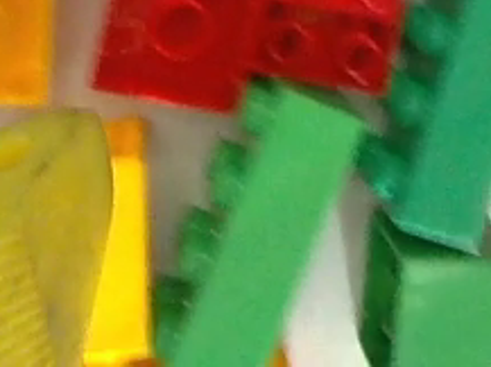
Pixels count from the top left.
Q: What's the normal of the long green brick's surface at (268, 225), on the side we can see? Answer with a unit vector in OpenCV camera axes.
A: (0.09, 0.31, -0.95)
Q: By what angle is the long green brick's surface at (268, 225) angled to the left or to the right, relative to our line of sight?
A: 7 degrees to the right
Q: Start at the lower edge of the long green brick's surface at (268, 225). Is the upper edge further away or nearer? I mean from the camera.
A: nearer
